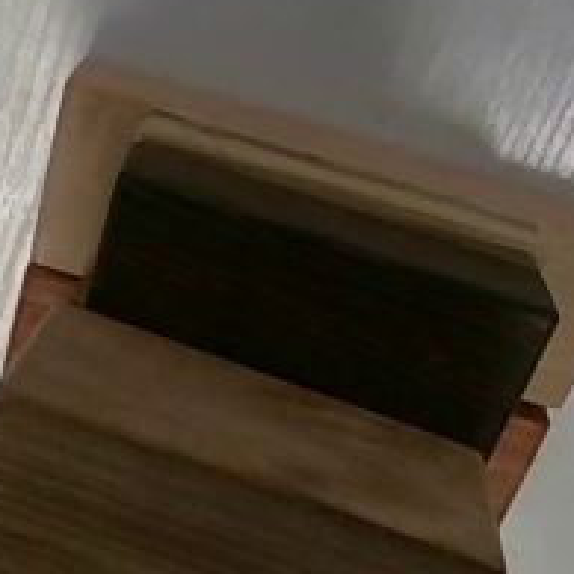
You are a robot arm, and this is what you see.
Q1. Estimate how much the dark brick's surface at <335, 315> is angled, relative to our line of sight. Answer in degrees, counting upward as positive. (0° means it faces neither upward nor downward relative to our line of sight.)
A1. -18

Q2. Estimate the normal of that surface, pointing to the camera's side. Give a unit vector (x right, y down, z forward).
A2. [0.00, 0.29, -0.96]

